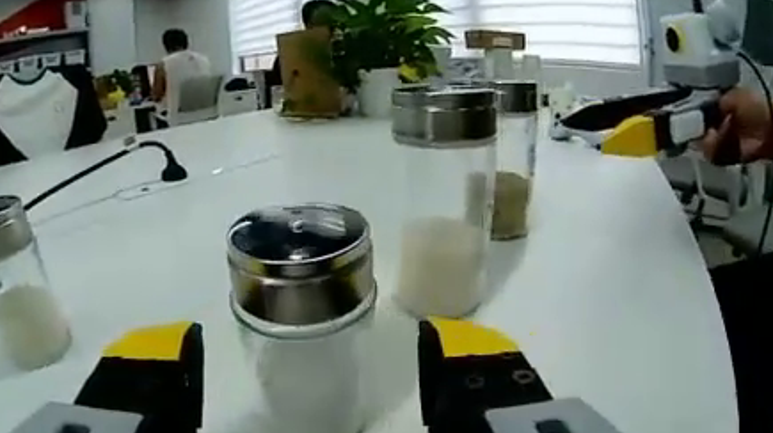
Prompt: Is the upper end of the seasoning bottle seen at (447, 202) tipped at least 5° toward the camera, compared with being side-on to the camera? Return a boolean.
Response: true

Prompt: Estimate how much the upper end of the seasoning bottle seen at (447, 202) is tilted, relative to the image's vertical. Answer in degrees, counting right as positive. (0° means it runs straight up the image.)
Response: 2

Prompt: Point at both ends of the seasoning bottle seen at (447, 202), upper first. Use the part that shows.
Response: (447, 85) and (439, 317)

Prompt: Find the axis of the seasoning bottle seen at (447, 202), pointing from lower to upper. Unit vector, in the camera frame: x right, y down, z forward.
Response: (-0.02, -0.92, -0.38)

